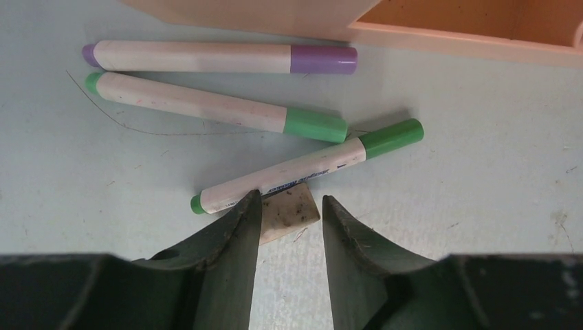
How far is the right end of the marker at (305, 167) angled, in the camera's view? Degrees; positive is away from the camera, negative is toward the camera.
-1
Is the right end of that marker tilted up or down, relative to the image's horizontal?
up
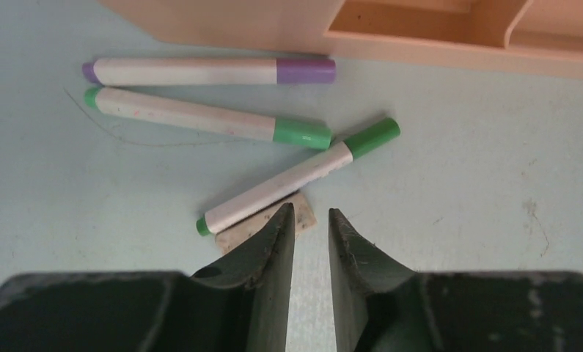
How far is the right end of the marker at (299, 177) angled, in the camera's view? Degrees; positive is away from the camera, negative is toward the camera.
0
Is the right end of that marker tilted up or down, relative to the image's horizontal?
up
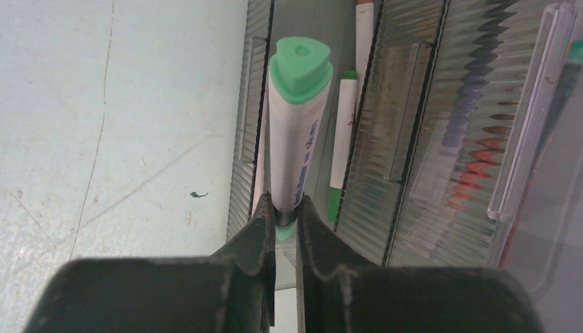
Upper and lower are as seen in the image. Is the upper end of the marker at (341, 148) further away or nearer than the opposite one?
nearer
